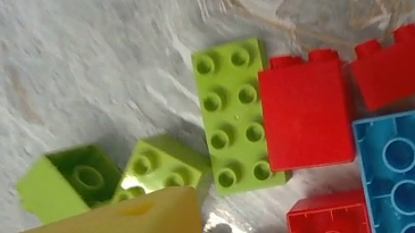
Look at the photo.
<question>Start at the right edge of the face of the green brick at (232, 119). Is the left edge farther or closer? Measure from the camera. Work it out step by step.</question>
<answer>Normal (right, down, forward): [-0.41, 0.09, -0.91]
Result: farther</answer>
